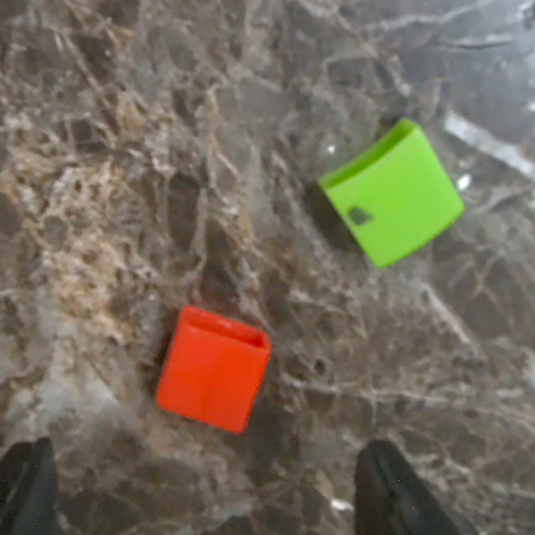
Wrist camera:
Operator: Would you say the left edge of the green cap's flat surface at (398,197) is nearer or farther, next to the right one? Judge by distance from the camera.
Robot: nearer
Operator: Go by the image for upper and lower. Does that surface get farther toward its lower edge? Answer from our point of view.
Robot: yes
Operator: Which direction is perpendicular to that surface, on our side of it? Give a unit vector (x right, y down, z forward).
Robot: [0.08, 0.37, -0.93]
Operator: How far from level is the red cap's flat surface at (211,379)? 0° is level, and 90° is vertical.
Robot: 1 deg
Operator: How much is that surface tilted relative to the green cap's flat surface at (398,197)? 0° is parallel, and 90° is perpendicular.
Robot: 1 deg
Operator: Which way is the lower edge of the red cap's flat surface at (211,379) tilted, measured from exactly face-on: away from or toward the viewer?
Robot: away
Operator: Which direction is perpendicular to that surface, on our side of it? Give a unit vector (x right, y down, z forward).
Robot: [0.08, 0.38, -0.92]
